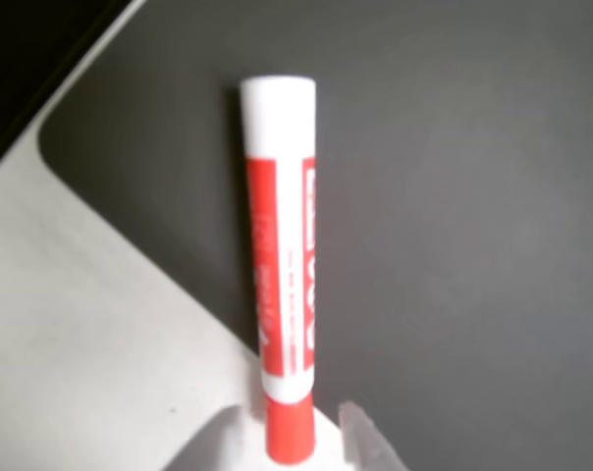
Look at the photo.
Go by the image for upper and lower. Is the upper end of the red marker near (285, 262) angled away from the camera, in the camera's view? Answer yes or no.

No.

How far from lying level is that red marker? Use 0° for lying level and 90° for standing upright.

0°.

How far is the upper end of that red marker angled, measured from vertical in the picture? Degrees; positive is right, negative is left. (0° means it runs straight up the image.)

-2

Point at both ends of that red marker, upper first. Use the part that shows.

(279, 75) and (291, 463)

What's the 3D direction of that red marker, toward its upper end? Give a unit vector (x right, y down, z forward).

[-0.02, -0.95, -0.30]

